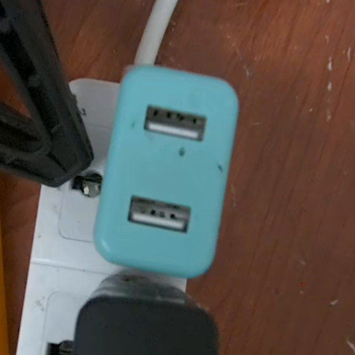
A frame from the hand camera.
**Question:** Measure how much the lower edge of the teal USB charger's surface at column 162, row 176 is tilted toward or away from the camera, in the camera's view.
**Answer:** 7° toward the camera.

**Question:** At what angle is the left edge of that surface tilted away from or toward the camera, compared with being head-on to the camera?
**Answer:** 4° toward the camera.

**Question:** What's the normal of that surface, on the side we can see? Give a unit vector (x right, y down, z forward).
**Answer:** (0.10, -0.13, -0.99)

